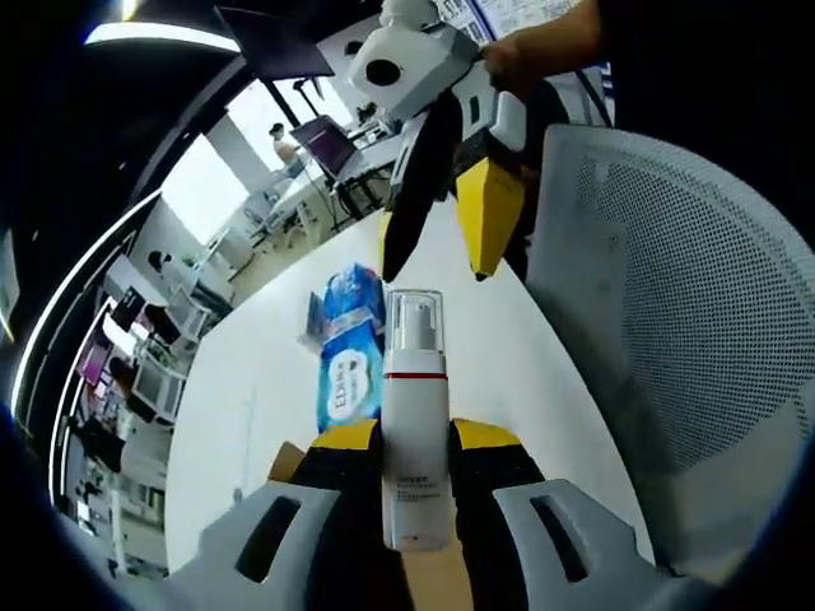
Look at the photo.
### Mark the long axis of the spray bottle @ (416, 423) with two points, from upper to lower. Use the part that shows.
(415, 290) and (417, 551)

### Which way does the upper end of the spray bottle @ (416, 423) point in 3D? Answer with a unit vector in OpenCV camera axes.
(0.01, -0.87, 0.49)

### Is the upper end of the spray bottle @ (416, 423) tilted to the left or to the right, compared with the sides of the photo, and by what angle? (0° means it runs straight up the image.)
0 degrees

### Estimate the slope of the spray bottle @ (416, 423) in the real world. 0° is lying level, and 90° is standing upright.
11 degrees

